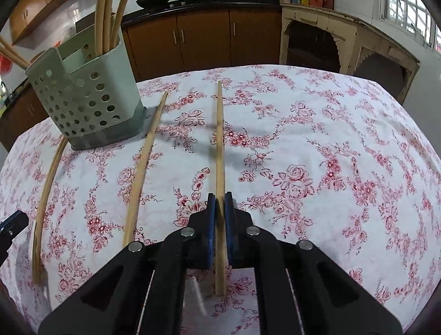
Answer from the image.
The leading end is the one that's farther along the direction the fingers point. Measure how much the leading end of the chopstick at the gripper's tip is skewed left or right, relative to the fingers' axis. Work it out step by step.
Ends: upper [219, 80]; lower [220, 295]
Axis, lower to upper (right, down, forward): (0.00, -0.81, 0.59)
Fingers: (0.00, -0.32, 0.95)
Result: 0°

